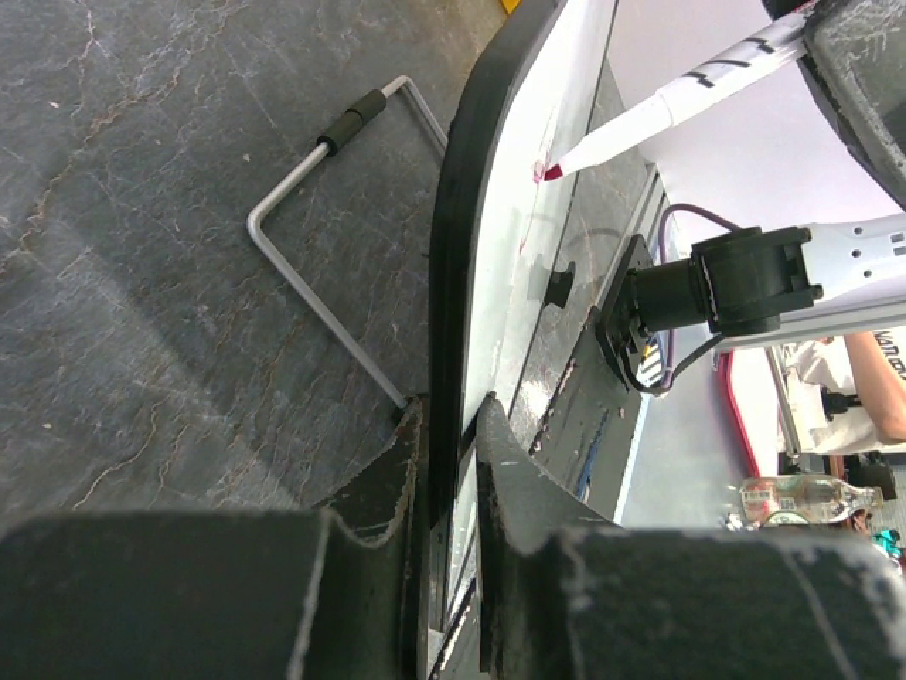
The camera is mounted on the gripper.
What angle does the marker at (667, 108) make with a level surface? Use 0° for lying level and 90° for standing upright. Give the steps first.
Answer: Ends: right (821, 16); left (545, 180)
Axis, left to right (right, down, forward): (0.84, -0.44, -0.32)
Up: (0.79, -0.18, -0.58)
Result: 69 degrees
